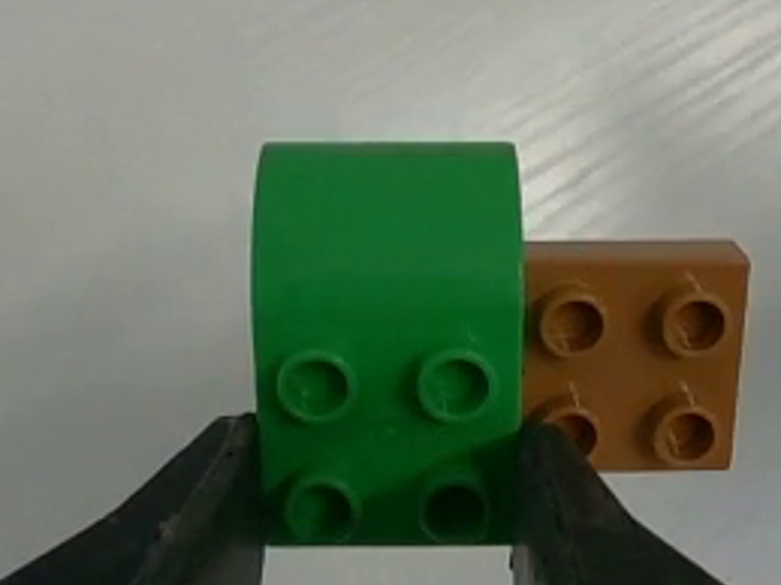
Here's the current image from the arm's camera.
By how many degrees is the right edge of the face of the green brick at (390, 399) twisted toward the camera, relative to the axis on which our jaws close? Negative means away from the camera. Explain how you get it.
Normal (right, down, forward): x=0.01, y=0.31, z=-0.95
Line between the fingertips: x=1.00, y=-0.01, z=-0.04
Result: -2
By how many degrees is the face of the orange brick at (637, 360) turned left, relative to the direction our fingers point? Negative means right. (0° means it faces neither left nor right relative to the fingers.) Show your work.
Normal (right, down, forward): x=0.05, y=0.25, z=-0.97
Fingers: x=0.02, y=-0.76, z=0.65
Result: -6
